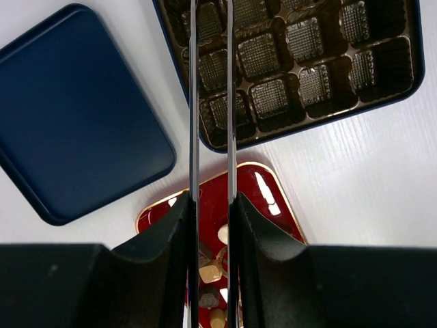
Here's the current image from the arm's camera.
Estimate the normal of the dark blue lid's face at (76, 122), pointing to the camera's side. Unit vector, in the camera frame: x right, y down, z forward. x=-0.07, y=0.30, z=-0.95
